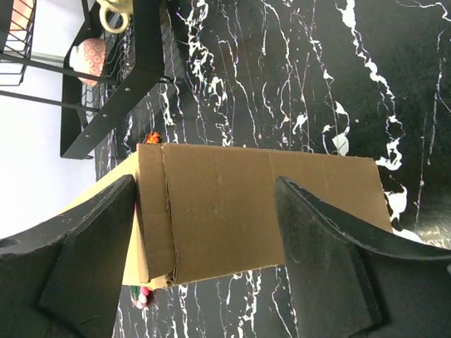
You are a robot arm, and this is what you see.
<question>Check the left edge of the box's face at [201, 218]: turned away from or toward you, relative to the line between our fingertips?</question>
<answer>Toward me.</answer>
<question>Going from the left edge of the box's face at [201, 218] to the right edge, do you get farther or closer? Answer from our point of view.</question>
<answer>Farther.</answer>
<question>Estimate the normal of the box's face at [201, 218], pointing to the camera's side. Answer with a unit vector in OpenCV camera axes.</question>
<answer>x=0.54, y=-0.24, z=-0.81</answer>
